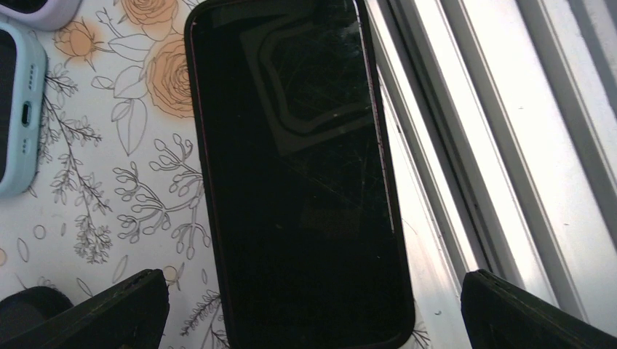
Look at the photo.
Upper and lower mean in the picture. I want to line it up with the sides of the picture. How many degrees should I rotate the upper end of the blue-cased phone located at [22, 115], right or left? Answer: turn it left by 6 degrees
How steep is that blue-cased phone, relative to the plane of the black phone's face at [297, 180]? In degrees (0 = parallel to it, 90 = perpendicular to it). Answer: 0 degrees
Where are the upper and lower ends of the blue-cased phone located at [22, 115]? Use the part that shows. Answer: [31, 31] and [12, 196]
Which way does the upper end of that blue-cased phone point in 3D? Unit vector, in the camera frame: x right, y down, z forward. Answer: [0.10, -1.00, 0.01]
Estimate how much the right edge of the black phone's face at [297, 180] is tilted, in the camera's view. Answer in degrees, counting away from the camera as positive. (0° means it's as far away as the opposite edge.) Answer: -6
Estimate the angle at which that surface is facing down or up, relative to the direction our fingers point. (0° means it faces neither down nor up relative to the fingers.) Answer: up by 26 degrees
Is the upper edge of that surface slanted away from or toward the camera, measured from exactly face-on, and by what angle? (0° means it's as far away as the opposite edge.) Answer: 0 degrees
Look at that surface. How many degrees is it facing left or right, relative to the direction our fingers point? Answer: left by 3 degrees
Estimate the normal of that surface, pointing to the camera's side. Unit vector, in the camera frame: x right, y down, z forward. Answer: [-0.08, -0.01, -1.00]
